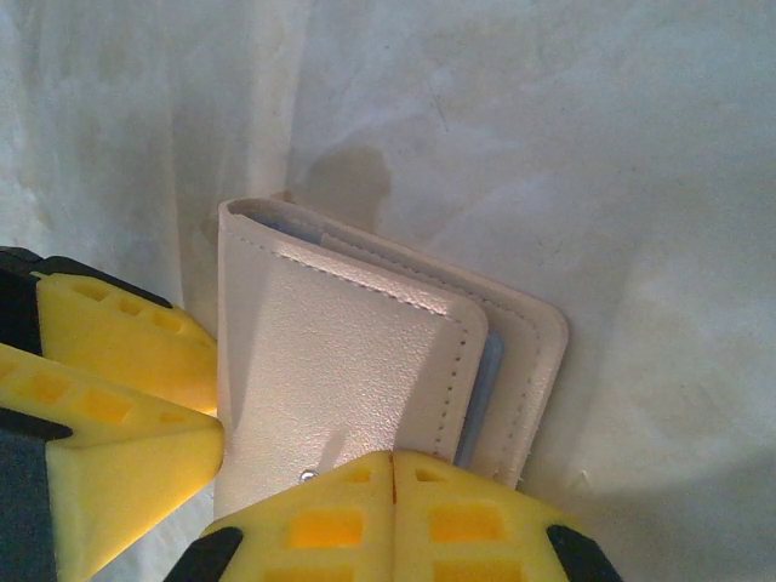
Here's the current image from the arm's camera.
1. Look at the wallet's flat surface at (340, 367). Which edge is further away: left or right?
left
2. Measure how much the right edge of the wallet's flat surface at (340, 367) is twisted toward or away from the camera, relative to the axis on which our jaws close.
toward by 32 degrees
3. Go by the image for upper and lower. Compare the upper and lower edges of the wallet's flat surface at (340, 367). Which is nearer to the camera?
upper
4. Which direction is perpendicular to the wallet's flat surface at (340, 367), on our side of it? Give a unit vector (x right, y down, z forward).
[-0.53, 0.21, -0.82]
